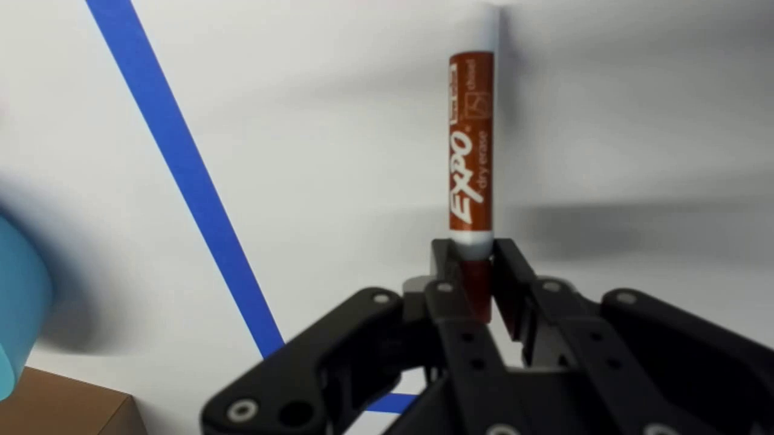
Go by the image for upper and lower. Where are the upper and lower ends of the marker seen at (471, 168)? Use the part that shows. (469, 2) and (474, 321)
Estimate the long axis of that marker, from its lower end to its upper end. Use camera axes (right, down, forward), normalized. x=-0.03, y=-0.99, z=-0.10
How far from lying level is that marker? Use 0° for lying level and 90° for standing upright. 28°.
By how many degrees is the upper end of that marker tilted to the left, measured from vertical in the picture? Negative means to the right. 1
